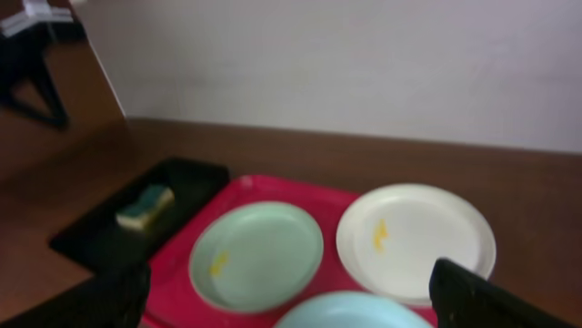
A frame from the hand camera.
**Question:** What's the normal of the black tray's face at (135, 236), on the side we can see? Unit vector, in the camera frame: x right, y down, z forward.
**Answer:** [-0.14, -0.83, -0.54]

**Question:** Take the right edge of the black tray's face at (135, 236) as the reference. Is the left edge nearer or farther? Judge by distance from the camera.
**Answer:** farther

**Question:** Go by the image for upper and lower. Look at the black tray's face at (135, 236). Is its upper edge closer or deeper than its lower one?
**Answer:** deeper

